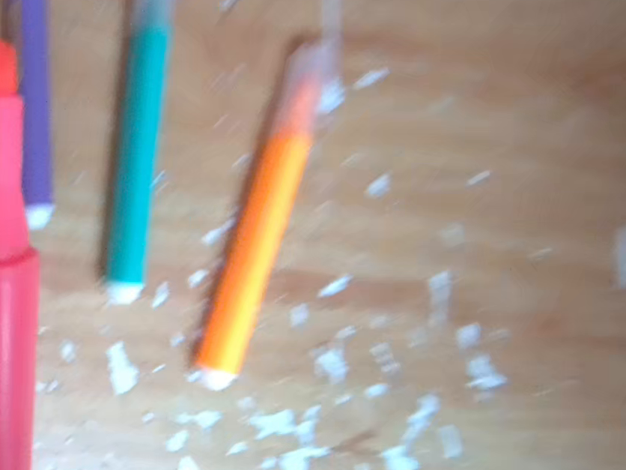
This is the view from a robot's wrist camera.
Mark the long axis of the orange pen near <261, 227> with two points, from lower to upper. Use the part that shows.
<211, 389> and <317, 41>
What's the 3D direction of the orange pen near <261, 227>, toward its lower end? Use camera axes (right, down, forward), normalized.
x=-0.24, y=0.94, z=-0.24
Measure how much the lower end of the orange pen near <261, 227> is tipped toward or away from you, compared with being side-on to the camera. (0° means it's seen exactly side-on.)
14° toward me
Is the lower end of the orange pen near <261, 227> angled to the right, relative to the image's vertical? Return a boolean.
false
